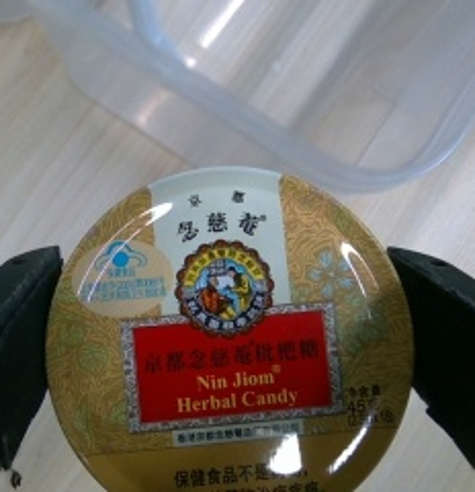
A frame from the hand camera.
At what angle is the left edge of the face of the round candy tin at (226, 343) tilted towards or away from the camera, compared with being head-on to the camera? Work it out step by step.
Normal (right, down, forward): (0.11, -0.06, -0.99)
Result: towards by 5 deg
